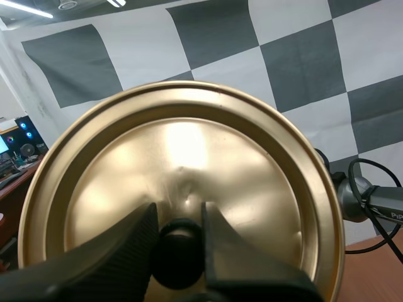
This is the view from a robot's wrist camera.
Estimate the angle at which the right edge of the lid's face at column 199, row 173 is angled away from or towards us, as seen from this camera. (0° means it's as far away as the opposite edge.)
towards by 2 degrees
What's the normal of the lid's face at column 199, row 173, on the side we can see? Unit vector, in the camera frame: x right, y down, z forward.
(-0.02, -0.12, -0.99)
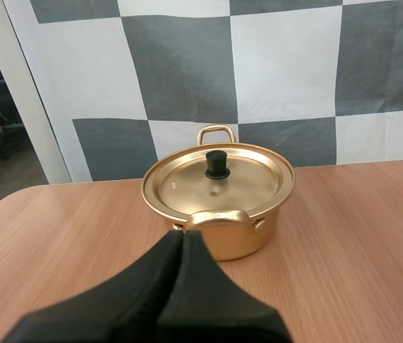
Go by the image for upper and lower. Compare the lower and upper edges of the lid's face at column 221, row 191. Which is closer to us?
lower
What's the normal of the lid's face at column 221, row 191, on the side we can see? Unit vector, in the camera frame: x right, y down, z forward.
(-0.05, -0.88, -0.47)
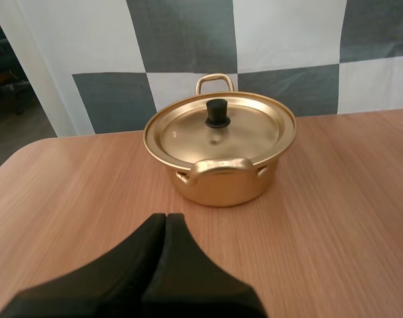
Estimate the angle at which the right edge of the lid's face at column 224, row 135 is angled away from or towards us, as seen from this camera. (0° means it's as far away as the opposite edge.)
towards by 2 degrees
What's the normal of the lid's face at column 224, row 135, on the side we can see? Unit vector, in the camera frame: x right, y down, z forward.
(-0.07, -0.81, -0.58)
